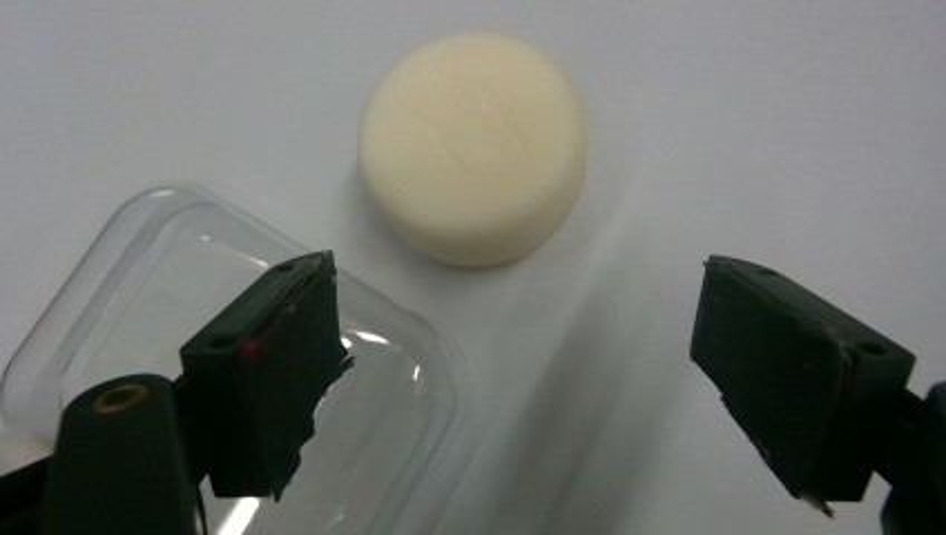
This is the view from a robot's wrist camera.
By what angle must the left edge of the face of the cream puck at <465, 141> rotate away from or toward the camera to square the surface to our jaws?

Turn it 7 degrees toward the camera

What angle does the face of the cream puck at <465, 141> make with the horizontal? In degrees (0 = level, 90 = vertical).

4 degrees

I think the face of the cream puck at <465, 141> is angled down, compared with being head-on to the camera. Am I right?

No

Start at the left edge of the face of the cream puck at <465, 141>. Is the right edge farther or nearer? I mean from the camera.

Nearer

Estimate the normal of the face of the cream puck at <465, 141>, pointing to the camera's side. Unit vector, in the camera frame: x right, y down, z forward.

[-0.12, -0.19, -0.97]

